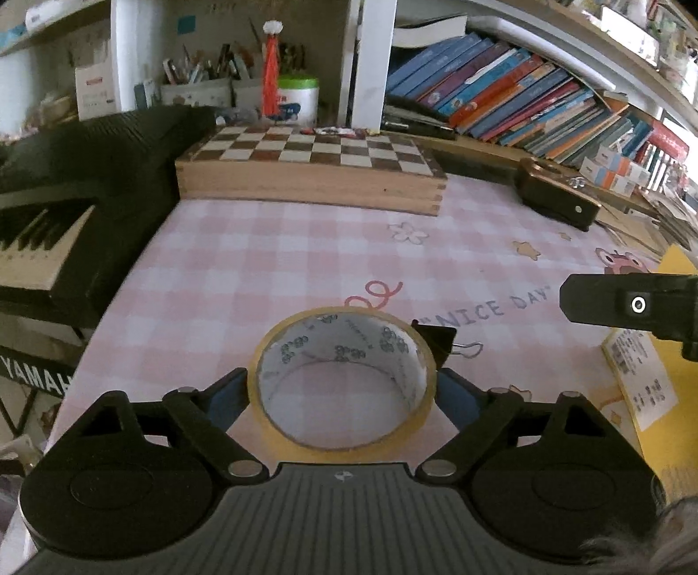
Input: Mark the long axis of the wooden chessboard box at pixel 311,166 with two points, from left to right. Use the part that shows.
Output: 176,161 and 446,186
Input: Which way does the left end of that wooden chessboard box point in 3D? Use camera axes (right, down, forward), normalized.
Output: x=-0.99, y=-0.11, z=-0.07
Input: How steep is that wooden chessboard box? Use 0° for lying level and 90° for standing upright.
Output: 1°
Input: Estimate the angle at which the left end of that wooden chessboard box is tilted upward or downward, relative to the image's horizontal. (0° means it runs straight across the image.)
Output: up by 5°
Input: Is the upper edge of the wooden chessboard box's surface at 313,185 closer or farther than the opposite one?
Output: closer
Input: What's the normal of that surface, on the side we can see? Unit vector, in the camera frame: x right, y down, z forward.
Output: x=0.03, y=0.60, z=-0.80
